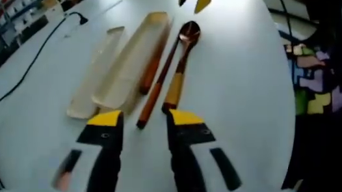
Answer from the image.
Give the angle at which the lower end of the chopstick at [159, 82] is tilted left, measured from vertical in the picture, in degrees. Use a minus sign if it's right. 23
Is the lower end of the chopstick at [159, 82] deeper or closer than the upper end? Closer
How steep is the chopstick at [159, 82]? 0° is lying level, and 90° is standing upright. 1°
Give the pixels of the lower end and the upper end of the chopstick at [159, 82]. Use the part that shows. [138, 128] and [178, 35]
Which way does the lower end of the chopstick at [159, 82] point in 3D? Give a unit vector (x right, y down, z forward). [-0.28, 0.82, -0.50]
